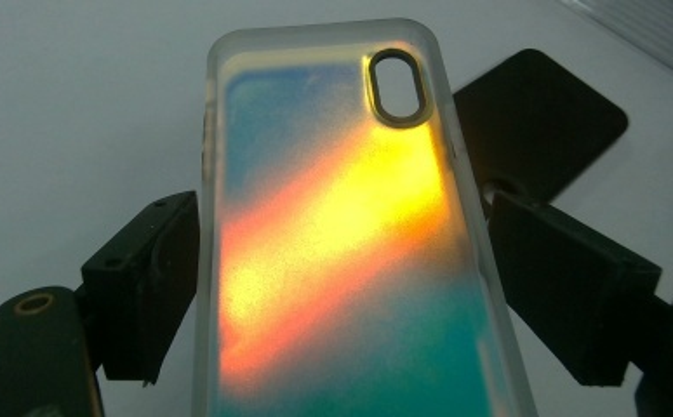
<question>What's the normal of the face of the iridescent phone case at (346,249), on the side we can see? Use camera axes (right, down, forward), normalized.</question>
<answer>(0.01, -0.36, -0.93)</answer>
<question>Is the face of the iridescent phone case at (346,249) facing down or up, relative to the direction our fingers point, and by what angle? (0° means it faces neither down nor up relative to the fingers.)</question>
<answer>Up by 39 deg</answer>
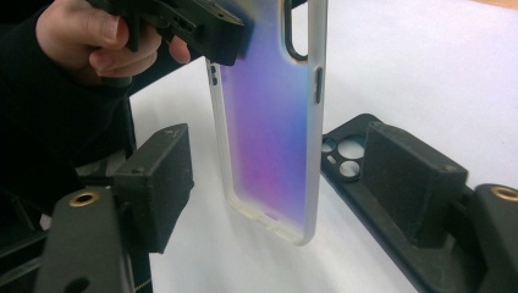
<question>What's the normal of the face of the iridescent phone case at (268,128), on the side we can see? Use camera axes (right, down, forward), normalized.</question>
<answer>(-0.63, 0.44, -0.64)</answer>
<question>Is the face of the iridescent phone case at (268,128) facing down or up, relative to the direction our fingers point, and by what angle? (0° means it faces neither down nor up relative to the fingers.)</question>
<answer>Down by 17 deg</answer>
